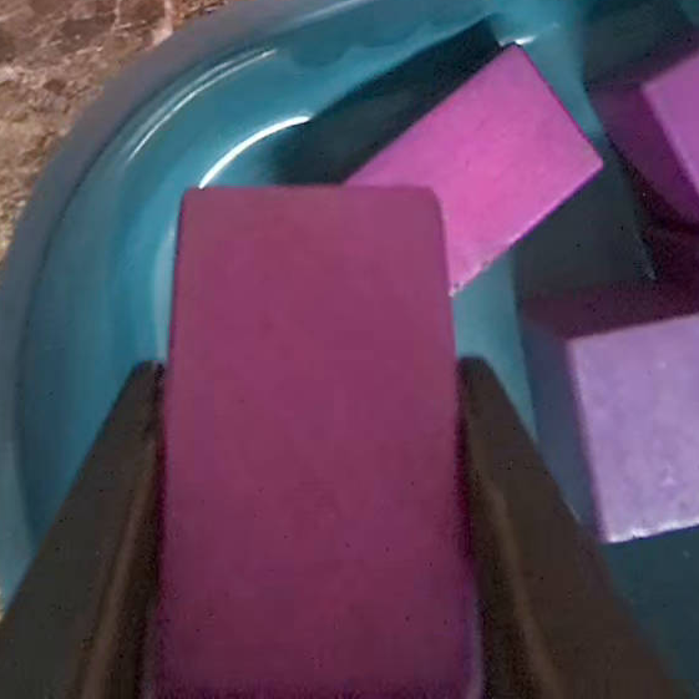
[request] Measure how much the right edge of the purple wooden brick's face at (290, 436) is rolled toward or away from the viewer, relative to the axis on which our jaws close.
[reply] Away by 2°
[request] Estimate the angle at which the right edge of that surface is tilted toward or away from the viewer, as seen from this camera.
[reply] Away by 1°
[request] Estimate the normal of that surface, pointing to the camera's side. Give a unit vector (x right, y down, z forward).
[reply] [0.08, 0.06, -1.00]
